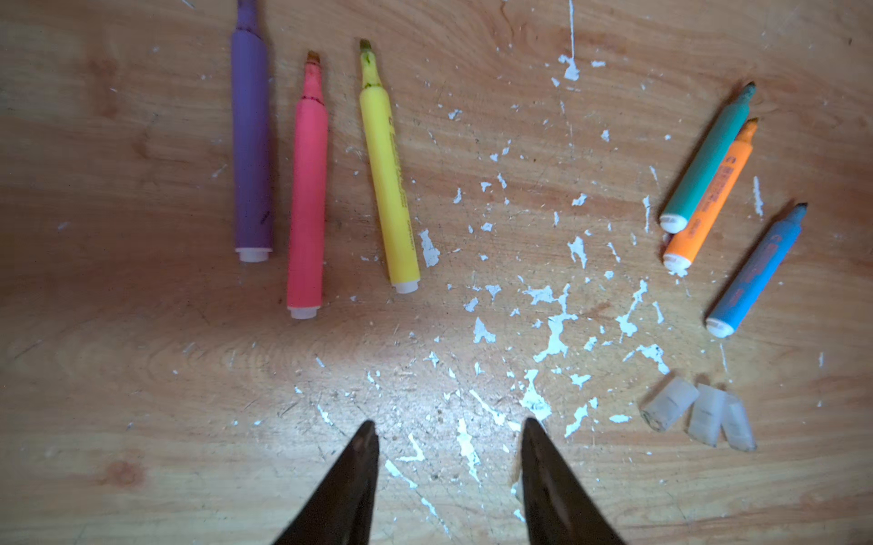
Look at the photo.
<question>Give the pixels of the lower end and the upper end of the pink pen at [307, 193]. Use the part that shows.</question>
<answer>[303, 319] and [313, 51]</answer>
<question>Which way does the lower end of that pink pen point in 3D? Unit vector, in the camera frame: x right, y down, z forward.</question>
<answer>[-0.04, 1.00, 0.04]</answer>
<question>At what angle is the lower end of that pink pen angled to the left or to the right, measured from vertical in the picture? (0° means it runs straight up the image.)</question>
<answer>left by 2°</answer>
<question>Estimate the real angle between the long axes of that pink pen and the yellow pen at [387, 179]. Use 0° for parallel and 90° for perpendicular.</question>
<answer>13°</answer>
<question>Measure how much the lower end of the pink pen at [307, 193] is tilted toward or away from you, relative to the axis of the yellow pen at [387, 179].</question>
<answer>away by 3°</answer>
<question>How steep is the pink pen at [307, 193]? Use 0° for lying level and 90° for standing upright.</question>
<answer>1°</answer>
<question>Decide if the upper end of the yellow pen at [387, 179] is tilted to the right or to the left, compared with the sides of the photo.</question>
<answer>left</answer>
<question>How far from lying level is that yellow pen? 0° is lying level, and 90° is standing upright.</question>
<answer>0°</answer>
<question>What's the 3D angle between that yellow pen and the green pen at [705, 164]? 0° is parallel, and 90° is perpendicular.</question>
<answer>48°</answer>
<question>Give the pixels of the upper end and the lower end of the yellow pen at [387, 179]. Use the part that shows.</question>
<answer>[363, 39] and [408, 293]</answer>
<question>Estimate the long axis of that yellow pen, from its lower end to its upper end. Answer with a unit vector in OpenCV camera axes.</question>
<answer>[-0.18, -0.98, -0.07]</answer>
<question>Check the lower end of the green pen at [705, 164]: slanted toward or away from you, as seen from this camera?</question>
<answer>toward</answer>
